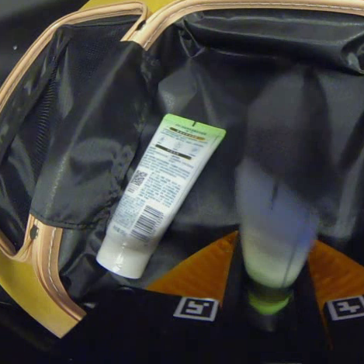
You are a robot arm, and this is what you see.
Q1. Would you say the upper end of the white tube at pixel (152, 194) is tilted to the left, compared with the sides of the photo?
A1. No

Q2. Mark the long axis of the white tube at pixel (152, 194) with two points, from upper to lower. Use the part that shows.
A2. (197, 116) and (116, 275)

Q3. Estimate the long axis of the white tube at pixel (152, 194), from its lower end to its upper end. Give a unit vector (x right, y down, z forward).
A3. x=0.42, y=-0.89, z=0.16

